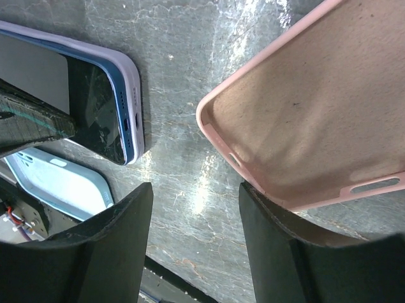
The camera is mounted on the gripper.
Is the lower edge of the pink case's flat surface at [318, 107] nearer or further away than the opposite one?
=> further away
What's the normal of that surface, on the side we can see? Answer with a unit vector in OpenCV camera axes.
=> (-0.42, 0.48, -0.77)
